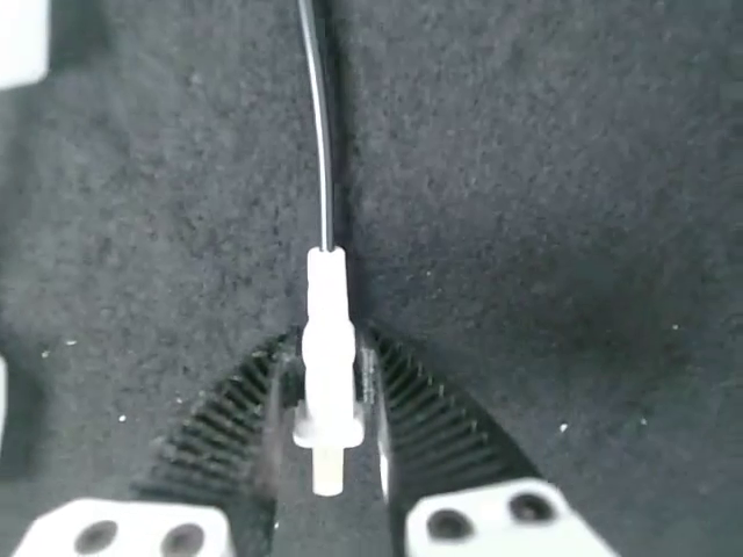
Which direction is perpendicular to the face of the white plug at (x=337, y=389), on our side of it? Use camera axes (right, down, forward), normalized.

(0.10, 0.16, -0.98)

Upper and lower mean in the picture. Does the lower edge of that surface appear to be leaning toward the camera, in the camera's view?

no

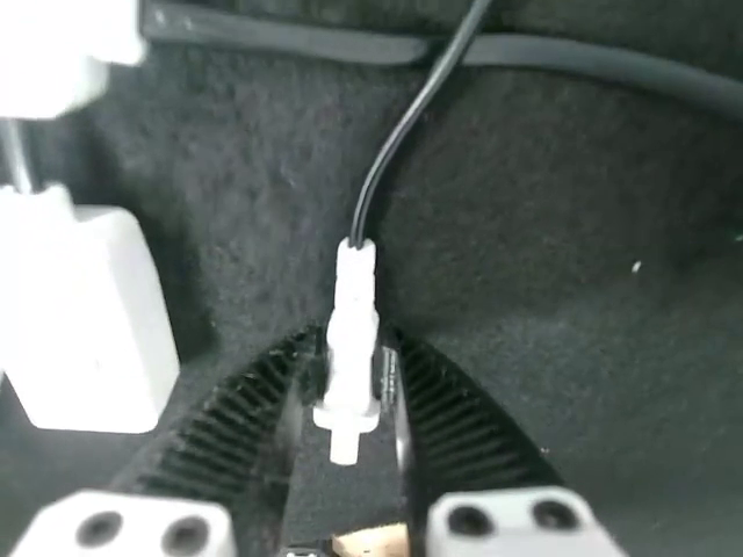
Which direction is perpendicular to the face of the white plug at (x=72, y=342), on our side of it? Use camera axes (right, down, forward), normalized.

(0.05, 0.53, -0.84)

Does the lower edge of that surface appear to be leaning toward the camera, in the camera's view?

no

